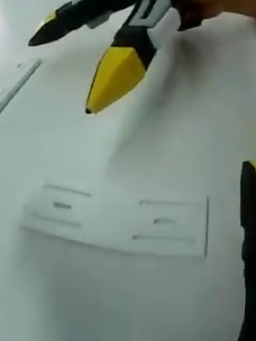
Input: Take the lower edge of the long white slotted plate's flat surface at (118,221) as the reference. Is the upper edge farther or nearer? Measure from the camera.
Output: Farther
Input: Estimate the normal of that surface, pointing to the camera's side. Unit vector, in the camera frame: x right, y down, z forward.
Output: x=-0.08, y=-0.53, z=-0.85
